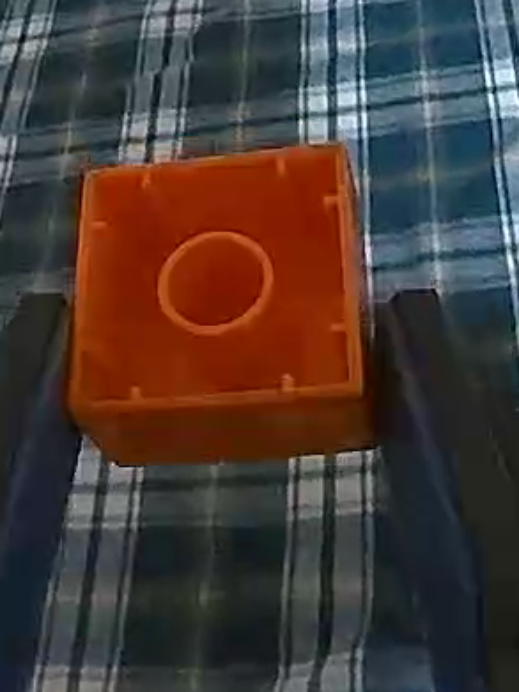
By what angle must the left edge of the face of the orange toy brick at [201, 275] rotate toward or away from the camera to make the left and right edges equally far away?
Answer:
turn it 9 degrees toward the camera
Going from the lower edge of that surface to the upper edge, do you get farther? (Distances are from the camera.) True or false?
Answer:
true
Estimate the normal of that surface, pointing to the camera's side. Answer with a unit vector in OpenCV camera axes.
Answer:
x=-0.09, y=-0.38, z=-0.92
